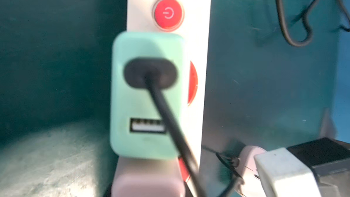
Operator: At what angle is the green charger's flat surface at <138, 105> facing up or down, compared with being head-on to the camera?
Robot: down by 17 degrees
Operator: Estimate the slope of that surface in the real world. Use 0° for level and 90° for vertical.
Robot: 37 degrees
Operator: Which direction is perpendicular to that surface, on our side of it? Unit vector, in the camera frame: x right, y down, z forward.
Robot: [0.11, 0.25, -0.96]
